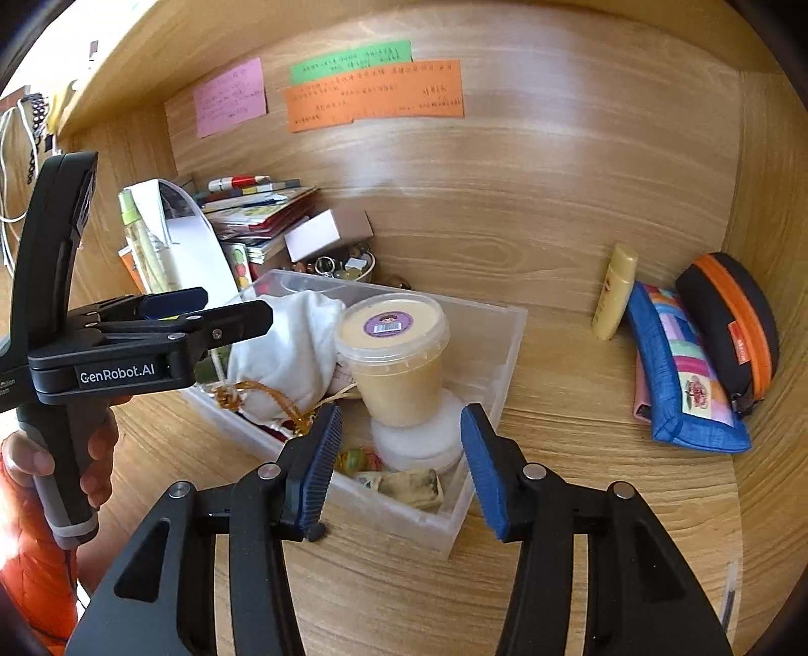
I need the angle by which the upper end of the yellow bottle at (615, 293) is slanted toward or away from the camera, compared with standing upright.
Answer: 0 degrees
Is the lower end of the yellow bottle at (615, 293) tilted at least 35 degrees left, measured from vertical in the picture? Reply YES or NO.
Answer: NO
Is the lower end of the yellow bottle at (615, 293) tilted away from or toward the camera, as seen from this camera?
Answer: Away from the camera
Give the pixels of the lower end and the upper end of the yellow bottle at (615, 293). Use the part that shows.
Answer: (600, 340) and (627, 246)
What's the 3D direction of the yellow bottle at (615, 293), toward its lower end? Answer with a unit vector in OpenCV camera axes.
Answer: [0.09, 0.79, 0.60]
